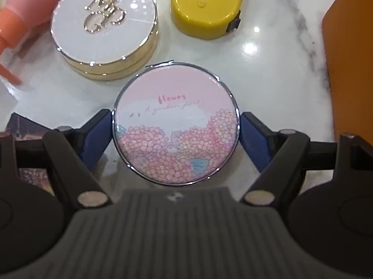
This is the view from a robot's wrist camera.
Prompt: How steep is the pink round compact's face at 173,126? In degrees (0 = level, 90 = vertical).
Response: 5°.

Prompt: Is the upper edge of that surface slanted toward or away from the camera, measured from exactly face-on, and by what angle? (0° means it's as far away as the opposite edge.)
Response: Away by 8°.

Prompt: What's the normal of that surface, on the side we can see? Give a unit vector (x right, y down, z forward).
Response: x=0.02, y=-0.09, z=-1.00

